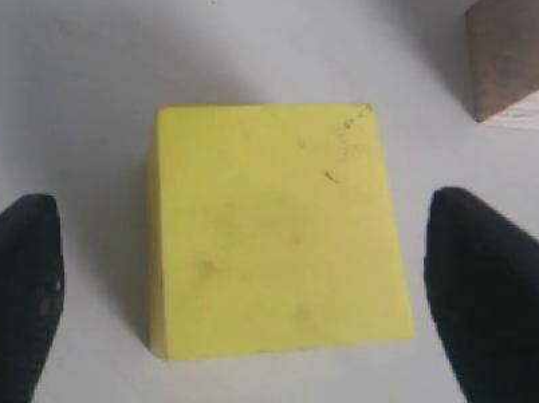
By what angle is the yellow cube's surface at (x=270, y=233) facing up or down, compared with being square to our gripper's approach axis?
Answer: 43° up
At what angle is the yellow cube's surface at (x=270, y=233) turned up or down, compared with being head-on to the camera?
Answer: 7° up
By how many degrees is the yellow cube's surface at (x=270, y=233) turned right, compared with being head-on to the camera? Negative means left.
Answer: 13
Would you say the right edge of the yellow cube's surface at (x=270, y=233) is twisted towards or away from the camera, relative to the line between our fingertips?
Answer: away from the camera
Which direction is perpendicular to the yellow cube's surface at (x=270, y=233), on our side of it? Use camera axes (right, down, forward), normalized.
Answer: (0.22, -0.17, -0.96)
